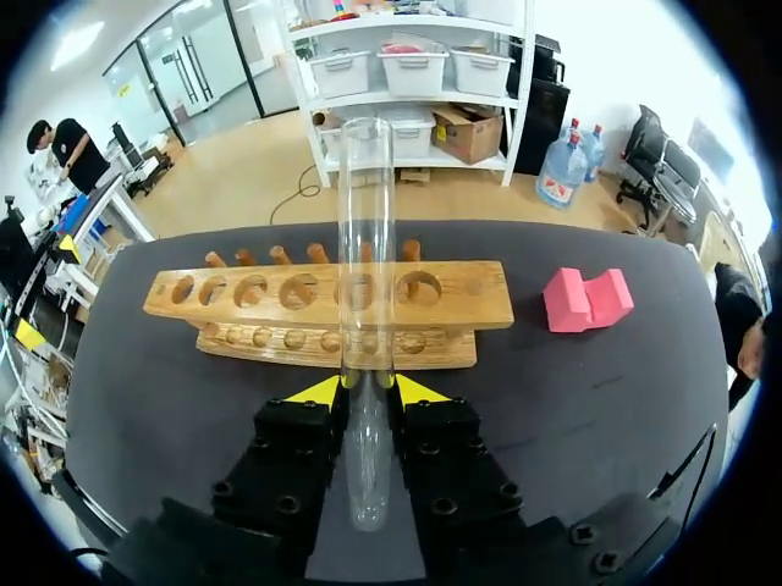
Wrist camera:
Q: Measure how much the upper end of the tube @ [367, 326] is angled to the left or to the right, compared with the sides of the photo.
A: To the left by 1°
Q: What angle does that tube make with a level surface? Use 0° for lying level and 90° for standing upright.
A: 26°
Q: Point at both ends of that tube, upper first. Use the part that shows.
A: [367, 118] and [372, 530]
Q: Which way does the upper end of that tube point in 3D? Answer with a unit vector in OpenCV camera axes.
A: [-0.01, -1.00, 0.05]
